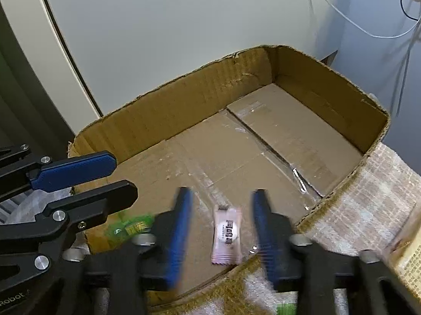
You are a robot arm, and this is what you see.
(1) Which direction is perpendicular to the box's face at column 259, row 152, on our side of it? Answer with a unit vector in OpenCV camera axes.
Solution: [-0.13, -0.56, -0.82]
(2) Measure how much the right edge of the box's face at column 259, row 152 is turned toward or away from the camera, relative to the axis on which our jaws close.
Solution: Toward the camera by 6°.
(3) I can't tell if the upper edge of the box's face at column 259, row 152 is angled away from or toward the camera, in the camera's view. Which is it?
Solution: Away from the camera.
